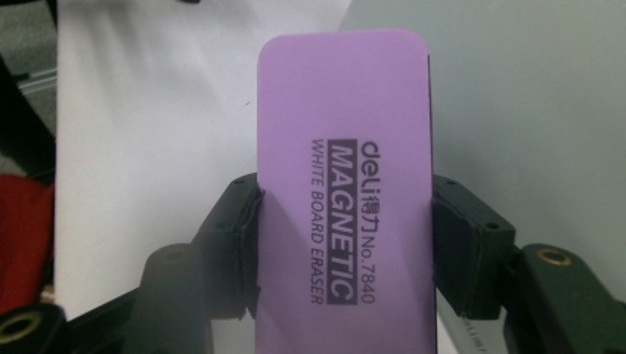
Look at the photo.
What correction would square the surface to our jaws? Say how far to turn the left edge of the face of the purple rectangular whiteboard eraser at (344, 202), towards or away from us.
turn it towards us by 7°

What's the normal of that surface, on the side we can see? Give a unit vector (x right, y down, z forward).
[-0.11, -0.05, -0.99]

